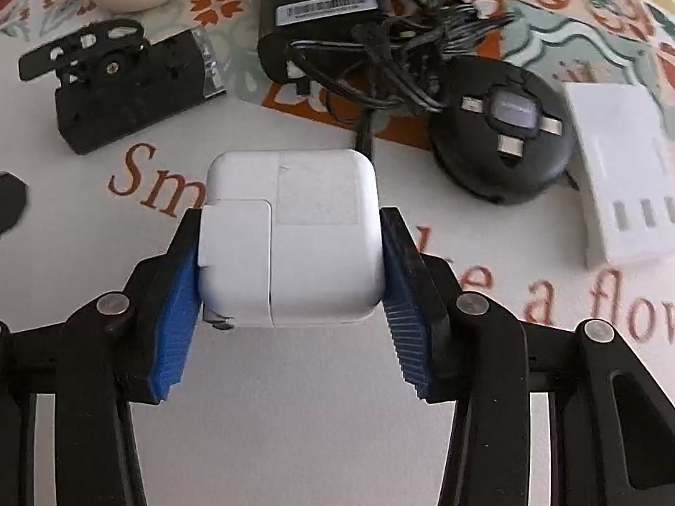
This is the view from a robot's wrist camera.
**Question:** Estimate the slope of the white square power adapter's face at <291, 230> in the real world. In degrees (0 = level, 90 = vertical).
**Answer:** 3°

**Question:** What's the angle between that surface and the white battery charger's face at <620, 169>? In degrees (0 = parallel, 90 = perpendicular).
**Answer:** 3°

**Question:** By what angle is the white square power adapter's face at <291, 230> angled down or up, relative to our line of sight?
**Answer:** 19° up

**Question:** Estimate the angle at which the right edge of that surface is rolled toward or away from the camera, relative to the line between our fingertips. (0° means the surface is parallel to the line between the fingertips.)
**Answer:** 2° toward the camera

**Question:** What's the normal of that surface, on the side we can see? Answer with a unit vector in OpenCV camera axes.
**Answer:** (0.07, -0.28, -0.96)

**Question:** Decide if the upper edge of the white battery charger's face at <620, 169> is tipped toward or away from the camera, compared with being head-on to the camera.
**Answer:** away from the camera

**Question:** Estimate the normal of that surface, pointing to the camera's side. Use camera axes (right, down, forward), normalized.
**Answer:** (0.02, -0.26, -0.97)

